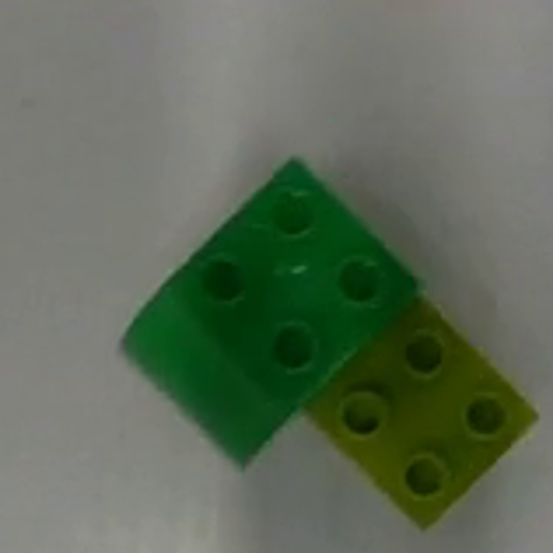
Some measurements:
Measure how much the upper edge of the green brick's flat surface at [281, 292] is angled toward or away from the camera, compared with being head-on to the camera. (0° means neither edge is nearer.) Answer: 6 deg away
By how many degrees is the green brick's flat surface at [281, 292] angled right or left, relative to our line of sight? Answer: 8 deg left
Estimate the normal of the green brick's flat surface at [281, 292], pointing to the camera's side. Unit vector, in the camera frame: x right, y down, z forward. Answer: (-0.14, -0.11, -0.98)
